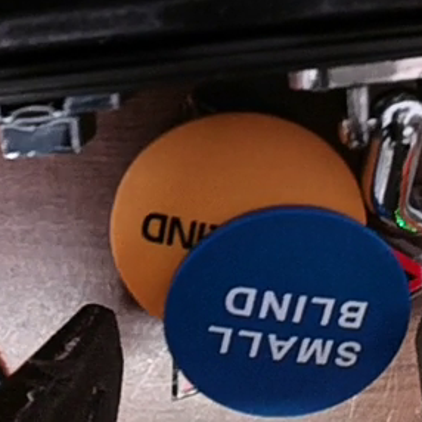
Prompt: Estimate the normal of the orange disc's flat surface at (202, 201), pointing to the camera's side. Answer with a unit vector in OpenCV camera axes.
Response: [-0.05, 0.32, -0.95]

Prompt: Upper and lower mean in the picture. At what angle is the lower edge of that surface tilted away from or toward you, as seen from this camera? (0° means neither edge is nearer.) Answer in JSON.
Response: {"direction": "away", "degrees": 18}

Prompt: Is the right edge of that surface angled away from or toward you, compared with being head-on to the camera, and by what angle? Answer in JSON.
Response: {"direction": "toward", "degrees": 4}

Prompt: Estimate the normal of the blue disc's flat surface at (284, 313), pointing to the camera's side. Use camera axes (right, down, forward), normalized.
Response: [-0.02, 0.31, -0.95]

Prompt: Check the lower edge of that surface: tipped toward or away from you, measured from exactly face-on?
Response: Away.

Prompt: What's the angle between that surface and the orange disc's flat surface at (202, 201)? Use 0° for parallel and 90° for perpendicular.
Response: 2°.

